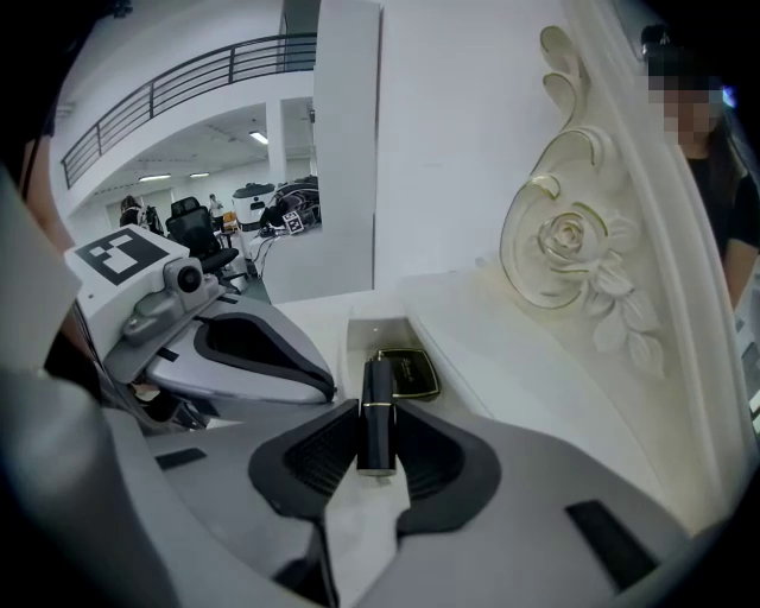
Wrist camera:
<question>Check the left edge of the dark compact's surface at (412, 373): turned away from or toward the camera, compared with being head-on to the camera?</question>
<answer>Toward.</answer>
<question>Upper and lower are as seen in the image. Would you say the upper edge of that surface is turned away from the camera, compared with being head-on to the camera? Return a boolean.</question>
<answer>True</answer>
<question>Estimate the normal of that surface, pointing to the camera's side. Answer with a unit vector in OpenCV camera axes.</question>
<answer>x=0.08, y=-0.81, z=-0.58</answer>
